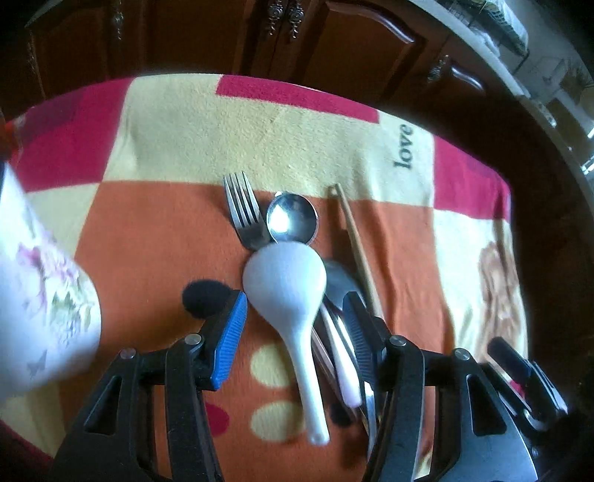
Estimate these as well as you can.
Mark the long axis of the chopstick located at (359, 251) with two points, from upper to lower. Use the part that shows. (336, 183) and (377, 321)
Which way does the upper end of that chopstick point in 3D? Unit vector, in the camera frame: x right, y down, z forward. [-0.19, -0.90, 0.39]
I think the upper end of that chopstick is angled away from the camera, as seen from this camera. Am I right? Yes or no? Yes
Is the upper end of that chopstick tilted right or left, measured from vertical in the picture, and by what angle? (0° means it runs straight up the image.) 17° left
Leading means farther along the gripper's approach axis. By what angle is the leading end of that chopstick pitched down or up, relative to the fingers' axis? 52° up
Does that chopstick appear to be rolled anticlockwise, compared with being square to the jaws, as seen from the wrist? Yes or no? Yes
